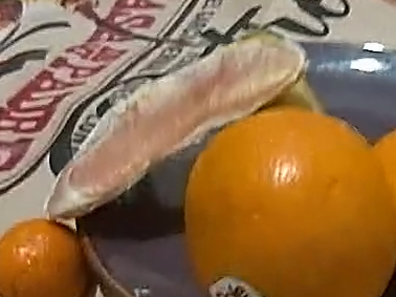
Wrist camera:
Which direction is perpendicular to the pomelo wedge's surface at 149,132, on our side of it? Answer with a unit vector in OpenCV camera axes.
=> (-0.20, -0.41, -0.89)
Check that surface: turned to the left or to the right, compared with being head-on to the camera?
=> left
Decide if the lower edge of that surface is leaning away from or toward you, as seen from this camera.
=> toward
